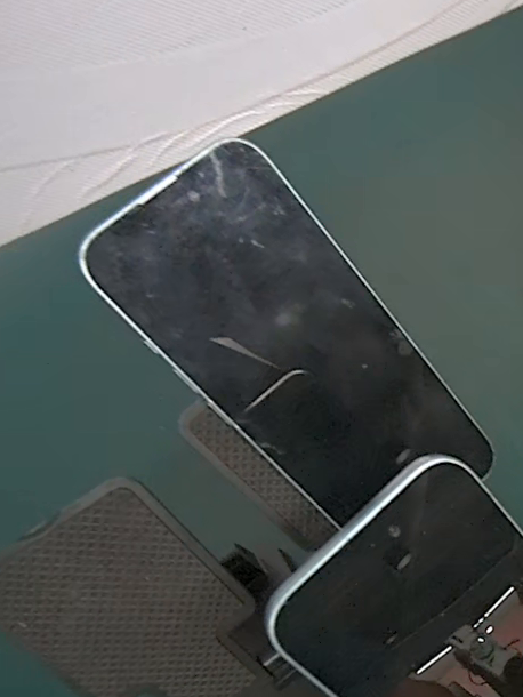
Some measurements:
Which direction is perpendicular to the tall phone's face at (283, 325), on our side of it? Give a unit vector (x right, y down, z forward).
[0.12, 0.07, -0.99]

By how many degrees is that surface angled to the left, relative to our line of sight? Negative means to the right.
-8

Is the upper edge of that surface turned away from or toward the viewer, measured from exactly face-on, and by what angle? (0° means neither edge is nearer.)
3 deg toward

